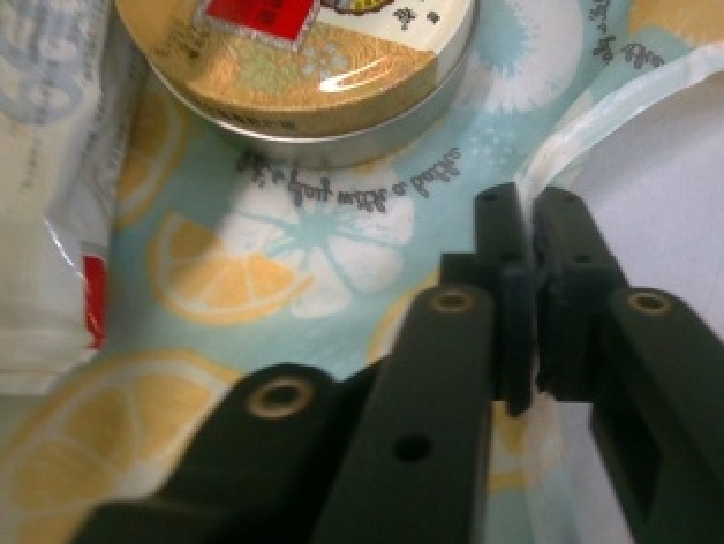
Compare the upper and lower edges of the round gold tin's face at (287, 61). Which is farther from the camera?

Upper.

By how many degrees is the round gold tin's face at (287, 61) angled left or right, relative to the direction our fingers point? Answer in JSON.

{"direction": "right", "degrees": 5}

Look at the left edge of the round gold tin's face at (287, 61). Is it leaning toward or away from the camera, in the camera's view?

Away.

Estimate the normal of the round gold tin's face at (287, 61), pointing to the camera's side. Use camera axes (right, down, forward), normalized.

x=-0.16, y=-0.24, z=-0.96

